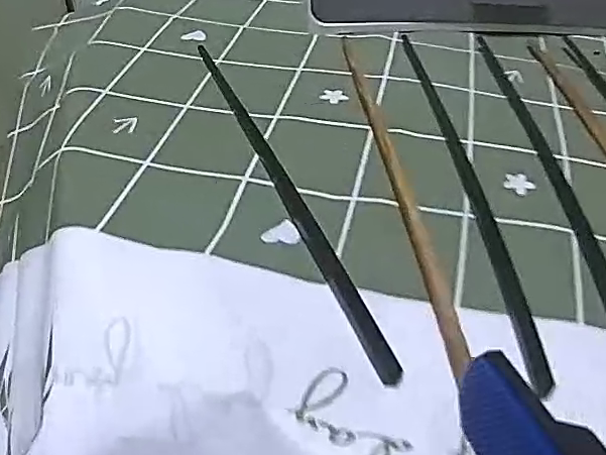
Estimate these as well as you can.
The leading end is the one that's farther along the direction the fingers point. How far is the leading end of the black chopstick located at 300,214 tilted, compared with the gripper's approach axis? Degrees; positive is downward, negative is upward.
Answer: -23
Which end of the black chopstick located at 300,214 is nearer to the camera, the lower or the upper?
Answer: Lower.
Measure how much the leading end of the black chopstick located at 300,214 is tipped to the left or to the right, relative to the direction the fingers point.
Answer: Left by 15 deg.
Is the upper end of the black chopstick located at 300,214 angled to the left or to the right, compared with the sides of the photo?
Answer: Left.
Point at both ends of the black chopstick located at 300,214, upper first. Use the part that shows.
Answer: 199,45 and 396,384
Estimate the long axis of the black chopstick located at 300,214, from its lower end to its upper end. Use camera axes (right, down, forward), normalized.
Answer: x=-0.37, y=-0.64, z=0.67
